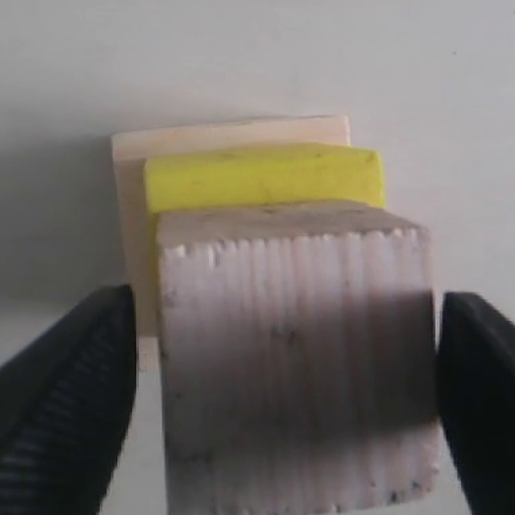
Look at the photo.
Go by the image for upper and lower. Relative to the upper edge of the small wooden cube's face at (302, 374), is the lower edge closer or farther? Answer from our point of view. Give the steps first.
Normal (right, down, forward): [0.14, 0.19, -0.97]
Result: Farther.
